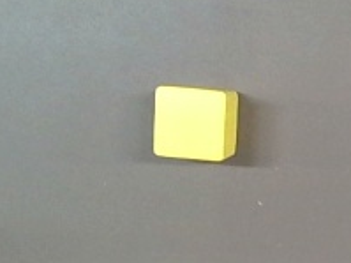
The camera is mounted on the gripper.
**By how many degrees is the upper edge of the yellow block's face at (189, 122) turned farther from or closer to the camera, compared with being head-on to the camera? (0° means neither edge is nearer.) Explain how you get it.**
Normal (right, down, forward): (-0.26, 0.04, -0.96)
Result: Closer by 2 degrees

